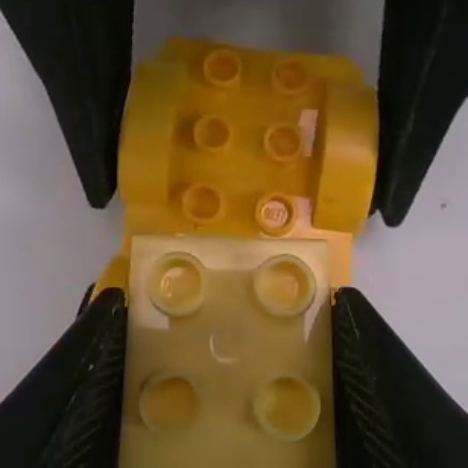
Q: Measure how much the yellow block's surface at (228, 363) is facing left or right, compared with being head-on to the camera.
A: Right by 1 degree.
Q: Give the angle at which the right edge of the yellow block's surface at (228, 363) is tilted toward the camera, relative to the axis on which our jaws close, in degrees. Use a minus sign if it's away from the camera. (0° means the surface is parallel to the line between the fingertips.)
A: -1
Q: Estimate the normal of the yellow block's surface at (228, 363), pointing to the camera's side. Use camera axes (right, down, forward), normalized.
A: [0.03, -0.16, -0.99]
